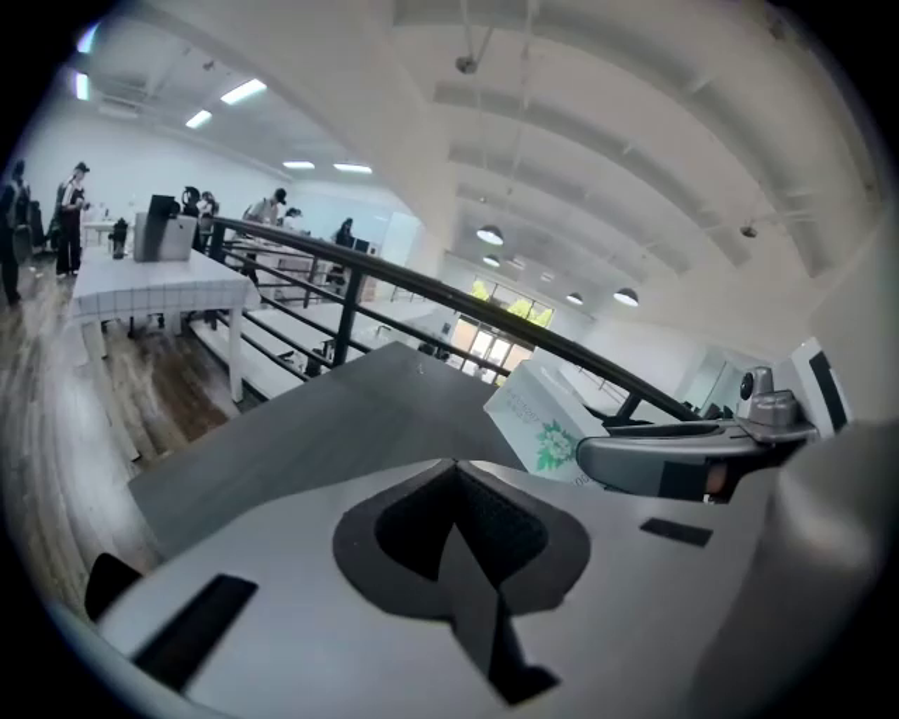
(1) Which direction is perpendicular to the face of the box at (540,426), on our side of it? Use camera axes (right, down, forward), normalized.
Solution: (-0.81, -0.03, -0.59)
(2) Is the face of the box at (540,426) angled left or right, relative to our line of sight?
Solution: Left
